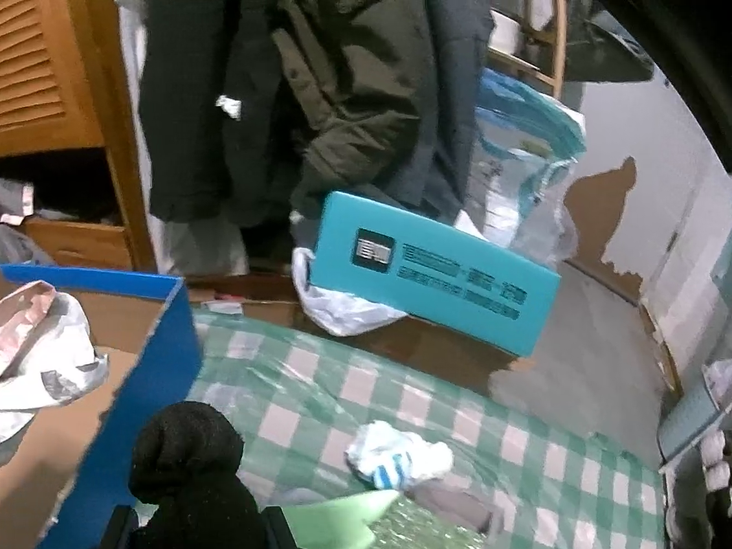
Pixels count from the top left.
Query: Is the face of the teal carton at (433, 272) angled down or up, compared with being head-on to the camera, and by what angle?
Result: 17 degrees down.
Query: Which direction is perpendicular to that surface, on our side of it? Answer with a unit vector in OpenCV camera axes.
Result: [-0.02, 0.30, -0.95]
